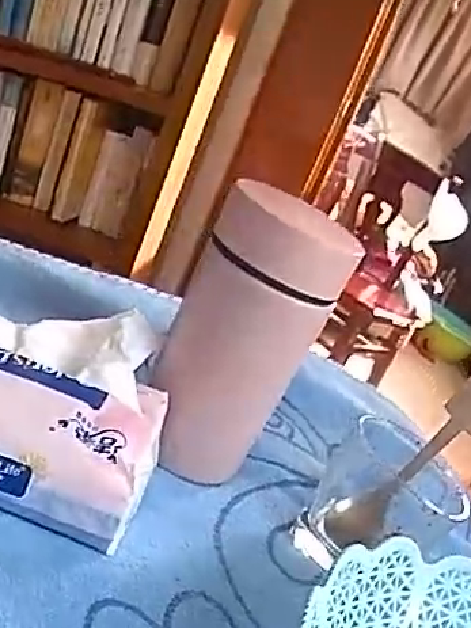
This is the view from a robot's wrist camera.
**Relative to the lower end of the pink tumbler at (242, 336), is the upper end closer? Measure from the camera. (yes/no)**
yes

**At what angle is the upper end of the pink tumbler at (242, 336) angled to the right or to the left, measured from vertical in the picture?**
21 degrees to the right

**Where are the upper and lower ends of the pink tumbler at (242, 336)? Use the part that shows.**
(295, 196) and (184, 479)

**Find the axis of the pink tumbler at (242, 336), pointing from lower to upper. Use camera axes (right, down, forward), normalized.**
[0.34, -0.85, -0.40]

